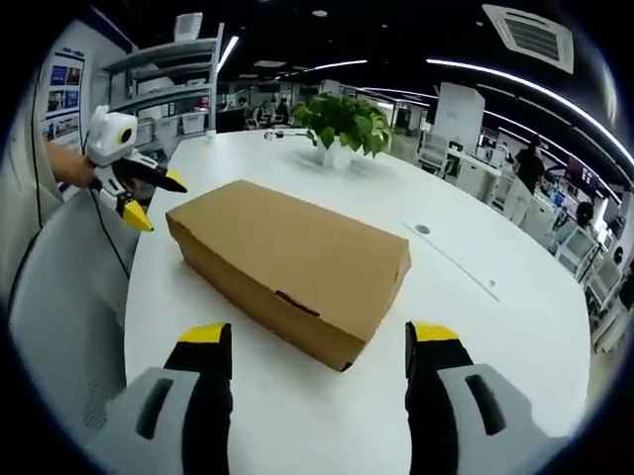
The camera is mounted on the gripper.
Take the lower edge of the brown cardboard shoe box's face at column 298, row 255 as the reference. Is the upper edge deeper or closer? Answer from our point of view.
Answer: deeper
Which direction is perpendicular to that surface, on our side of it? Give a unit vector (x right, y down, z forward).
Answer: (0.09, -0.81, -0.58)
